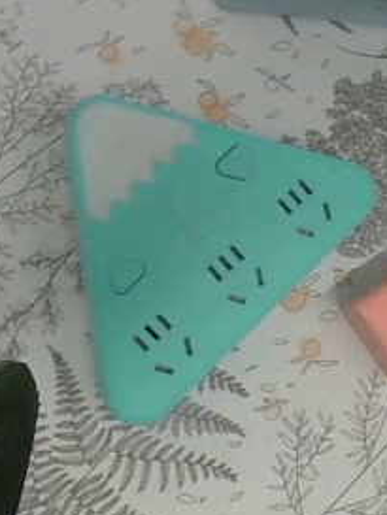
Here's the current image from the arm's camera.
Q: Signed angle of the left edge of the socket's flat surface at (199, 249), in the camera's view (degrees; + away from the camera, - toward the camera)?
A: -12
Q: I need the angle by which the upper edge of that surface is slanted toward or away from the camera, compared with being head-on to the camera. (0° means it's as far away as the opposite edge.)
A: away from the camera by 3°
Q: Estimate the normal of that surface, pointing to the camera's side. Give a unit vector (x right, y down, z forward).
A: (0.20, -0.05, -0.98)
